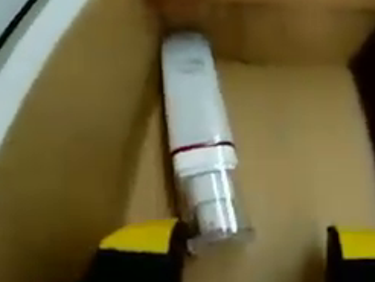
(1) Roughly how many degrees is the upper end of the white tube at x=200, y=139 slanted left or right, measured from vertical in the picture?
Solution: left by 8 deg
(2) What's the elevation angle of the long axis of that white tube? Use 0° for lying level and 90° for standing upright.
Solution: 1 deg
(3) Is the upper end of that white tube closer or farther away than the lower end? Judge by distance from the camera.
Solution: farther away
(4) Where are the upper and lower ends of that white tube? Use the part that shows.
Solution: x=187, y=32 and x=217, y=245
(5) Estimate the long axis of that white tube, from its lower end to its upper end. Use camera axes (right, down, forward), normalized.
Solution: [-0.09, -0.82, 0.57]
